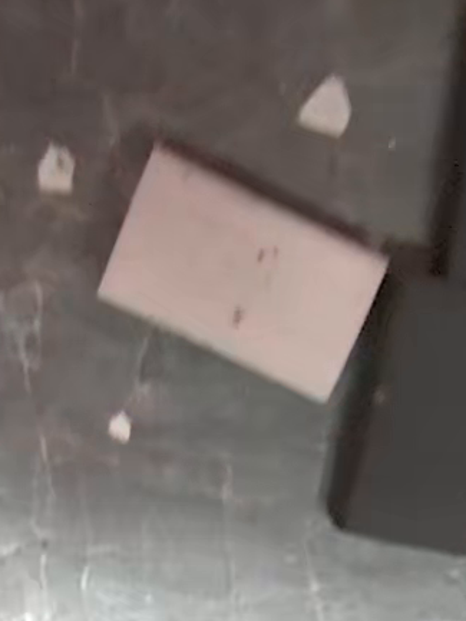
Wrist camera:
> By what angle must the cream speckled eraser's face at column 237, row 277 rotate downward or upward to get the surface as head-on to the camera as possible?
Turn it downward by 1°.
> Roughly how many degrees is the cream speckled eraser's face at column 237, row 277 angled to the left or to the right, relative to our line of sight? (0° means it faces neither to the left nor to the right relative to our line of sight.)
To the right by 7°.
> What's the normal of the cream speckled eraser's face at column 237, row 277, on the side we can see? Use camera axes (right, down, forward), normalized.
[0.12, 0.01, -0.99]
